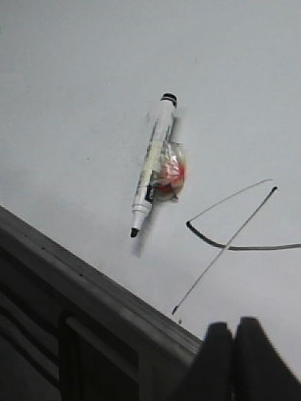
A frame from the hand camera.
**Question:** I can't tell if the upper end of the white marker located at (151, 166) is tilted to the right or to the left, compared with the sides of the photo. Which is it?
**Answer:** to the right

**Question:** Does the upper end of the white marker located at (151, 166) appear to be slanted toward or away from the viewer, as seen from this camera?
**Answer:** away from the viewer

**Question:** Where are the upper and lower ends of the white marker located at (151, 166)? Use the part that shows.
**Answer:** (170, 93) and (132, 236)

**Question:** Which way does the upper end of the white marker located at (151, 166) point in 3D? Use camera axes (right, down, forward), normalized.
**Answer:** (0.23, -0.87, 0.43)

